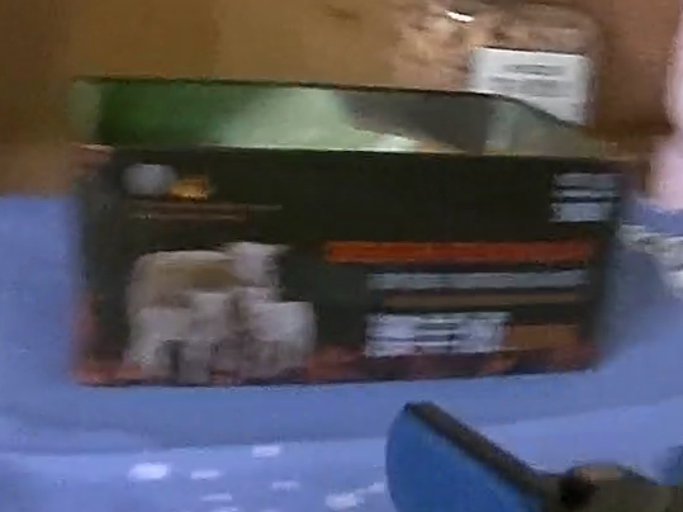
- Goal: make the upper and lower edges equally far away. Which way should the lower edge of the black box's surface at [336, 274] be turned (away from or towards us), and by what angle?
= Turn it 21° towards us.
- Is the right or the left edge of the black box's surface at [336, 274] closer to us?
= Left.
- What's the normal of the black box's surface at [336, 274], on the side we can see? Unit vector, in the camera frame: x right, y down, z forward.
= (0.26, 0.33, -0.91)
